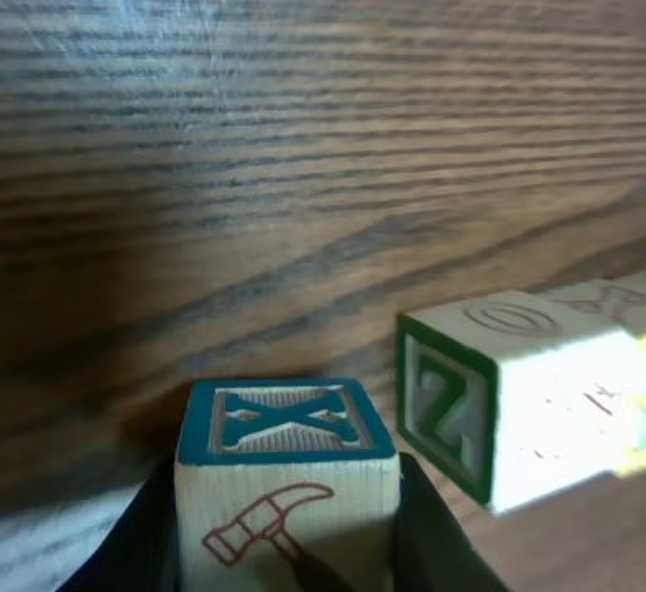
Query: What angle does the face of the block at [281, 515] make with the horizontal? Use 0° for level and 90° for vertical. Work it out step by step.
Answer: Normal (right, down, forward): x=0.15, y=0.19, z=-0.97
Up: x=0.44, y=0.24, z=-0.87
Result: 18°
